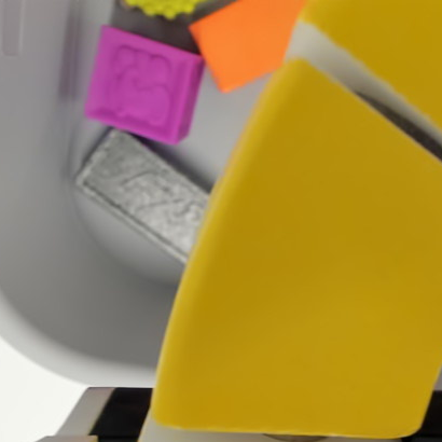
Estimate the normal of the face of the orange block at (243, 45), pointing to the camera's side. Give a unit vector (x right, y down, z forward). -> [-0.09, 0.26, -0.96]
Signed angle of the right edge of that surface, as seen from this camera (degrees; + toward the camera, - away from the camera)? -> 3
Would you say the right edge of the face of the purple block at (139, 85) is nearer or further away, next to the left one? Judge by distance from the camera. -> Nearer.
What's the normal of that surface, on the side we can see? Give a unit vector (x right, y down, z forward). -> [-0.12, 0.20, -0.97]
